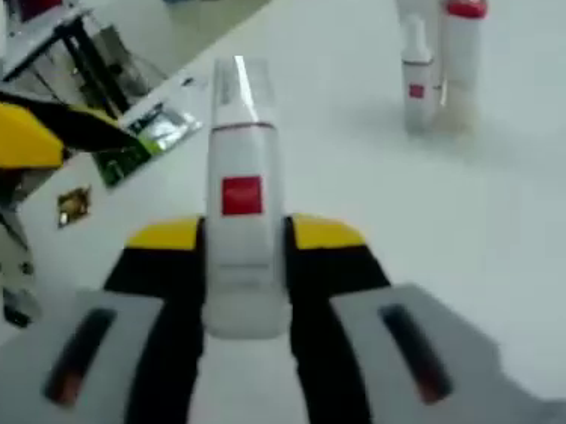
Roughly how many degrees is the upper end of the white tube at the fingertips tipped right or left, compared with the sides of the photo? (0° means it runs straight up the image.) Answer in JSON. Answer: {"direction": "none", "degrees": 0}
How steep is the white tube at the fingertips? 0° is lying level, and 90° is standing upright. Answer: 19 degrees
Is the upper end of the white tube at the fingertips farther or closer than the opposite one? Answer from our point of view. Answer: farther
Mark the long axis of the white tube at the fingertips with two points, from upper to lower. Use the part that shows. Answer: (244, 56) and (243, 338)
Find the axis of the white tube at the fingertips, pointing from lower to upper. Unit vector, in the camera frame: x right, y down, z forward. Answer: (-0.05, -0.97, 0.24)
